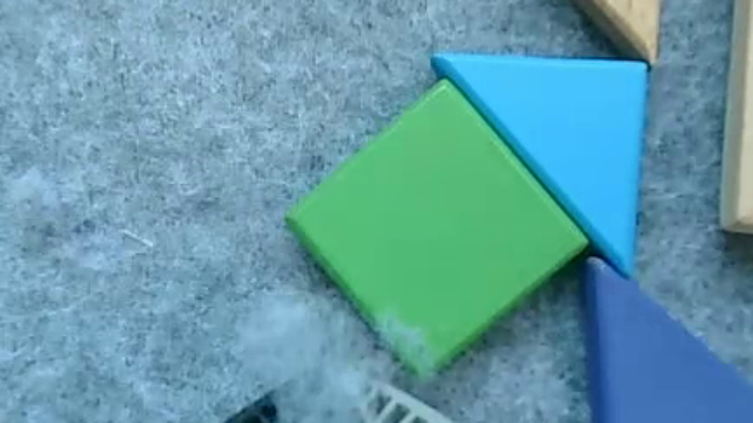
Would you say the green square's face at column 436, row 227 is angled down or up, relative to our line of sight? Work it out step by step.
Normal (right, down, forward): x=-0.08, y=-0.16, z=-0.98
Result: up
